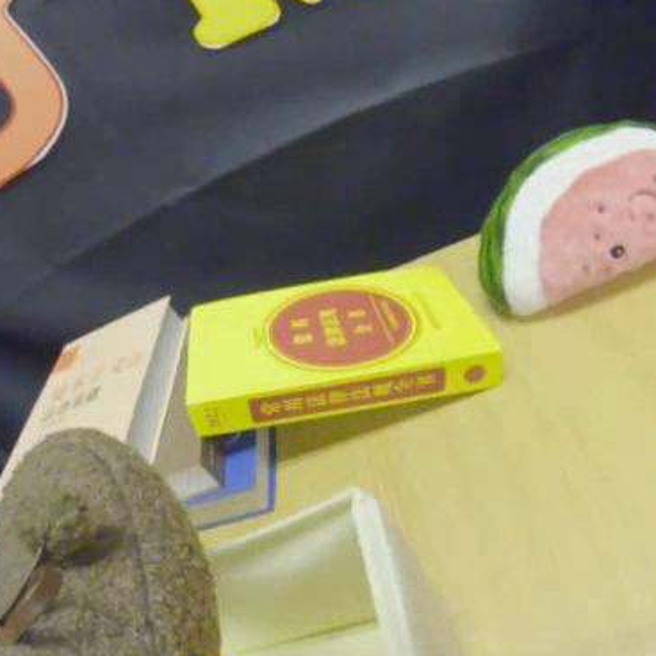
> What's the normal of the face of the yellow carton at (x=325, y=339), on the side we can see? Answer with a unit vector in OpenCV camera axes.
(-0.09, -0.81, -0.58)
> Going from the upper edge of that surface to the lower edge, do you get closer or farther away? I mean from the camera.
closer
